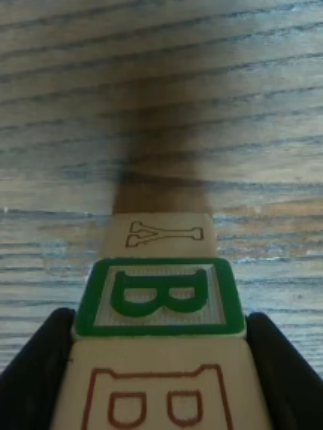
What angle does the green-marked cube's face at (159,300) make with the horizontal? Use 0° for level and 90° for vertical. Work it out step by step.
Normal (right, down, forward): x=0.02, y=-0.91, z=-0.42
Up: x=-0.04, y=0.36, z=-0.93
Result: 86 degrees
